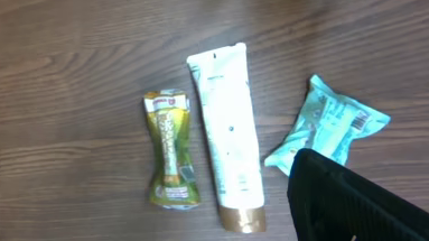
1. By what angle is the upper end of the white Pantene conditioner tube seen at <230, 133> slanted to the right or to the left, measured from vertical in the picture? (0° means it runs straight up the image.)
left by 10 deg
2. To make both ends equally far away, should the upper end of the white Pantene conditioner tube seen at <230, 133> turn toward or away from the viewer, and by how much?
turn it toward the viewer by 3 deg
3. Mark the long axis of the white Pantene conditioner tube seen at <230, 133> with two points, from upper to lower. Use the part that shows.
<215, 46> and <247, 232>
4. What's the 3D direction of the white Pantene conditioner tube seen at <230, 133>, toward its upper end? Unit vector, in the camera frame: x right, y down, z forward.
x=-0.13, y=-0.99, z=0.09
